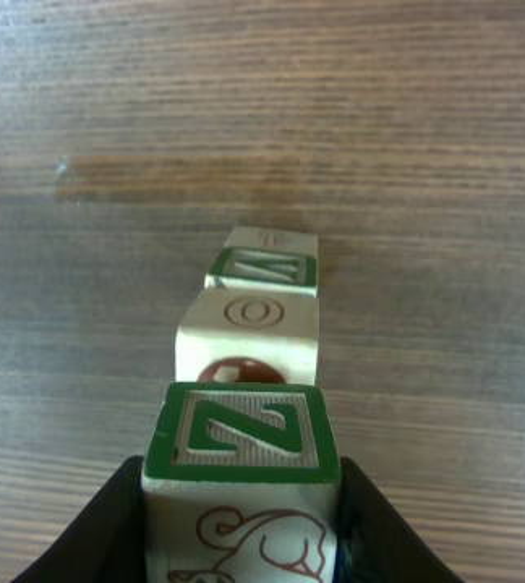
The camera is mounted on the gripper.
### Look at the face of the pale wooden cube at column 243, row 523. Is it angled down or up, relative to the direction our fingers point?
Up

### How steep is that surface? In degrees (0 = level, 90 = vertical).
8 deg

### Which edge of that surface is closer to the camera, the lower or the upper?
The upper edge

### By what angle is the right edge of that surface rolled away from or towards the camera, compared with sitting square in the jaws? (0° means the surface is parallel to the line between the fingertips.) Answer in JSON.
{"direction": "towards", "degrees": 2}

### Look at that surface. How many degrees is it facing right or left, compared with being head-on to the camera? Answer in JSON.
{"direction": "left", "degrees": 2}

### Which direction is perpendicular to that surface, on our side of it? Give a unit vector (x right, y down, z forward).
[0.00, 0.28, -0.96]

